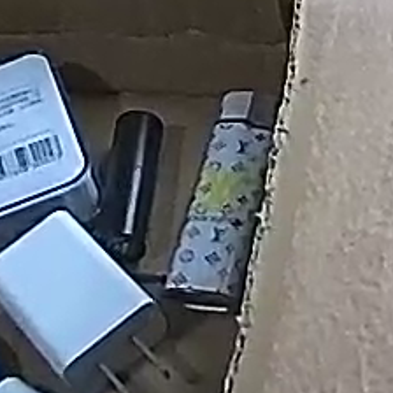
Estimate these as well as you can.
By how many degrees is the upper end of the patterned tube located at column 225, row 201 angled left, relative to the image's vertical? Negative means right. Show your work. Ends: upper column 252, row 93; lower column 198, row 308
Result: -14
